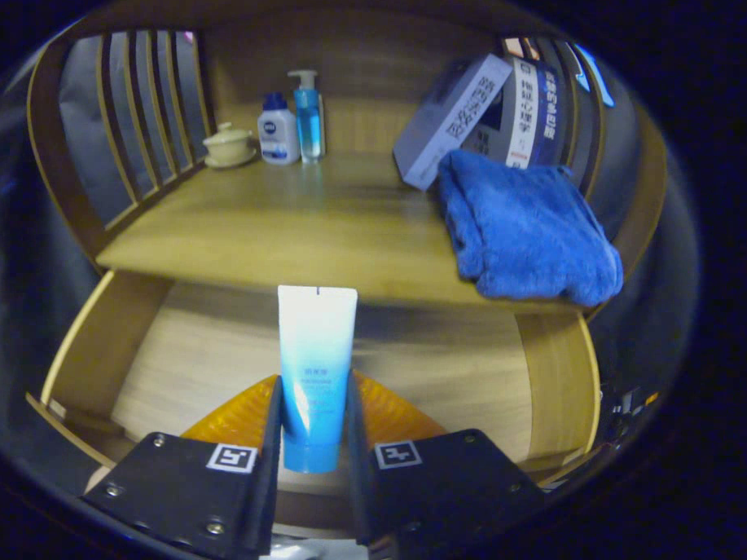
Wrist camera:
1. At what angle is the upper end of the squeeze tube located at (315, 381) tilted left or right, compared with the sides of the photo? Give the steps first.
Ends: upper (320, 286); lower (309, 473)
Result: 3° right
